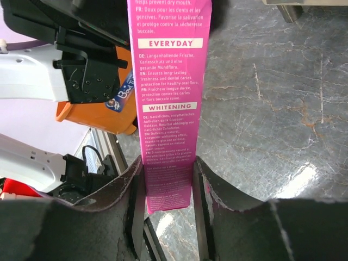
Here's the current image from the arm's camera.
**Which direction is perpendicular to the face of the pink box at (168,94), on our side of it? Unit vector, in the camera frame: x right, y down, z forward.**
(0.18, 0.55, -0.82)

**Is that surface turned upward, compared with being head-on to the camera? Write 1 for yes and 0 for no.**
0

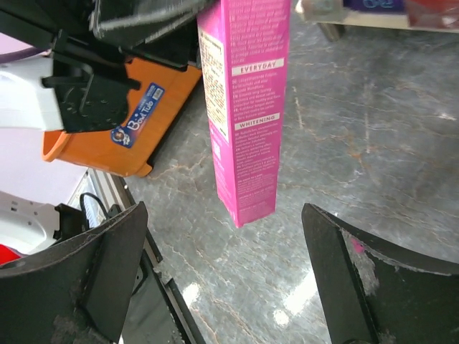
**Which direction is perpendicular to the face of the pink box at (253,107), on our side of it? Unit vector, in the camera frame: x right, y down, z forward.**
(0.37, 0.58, -0.73)

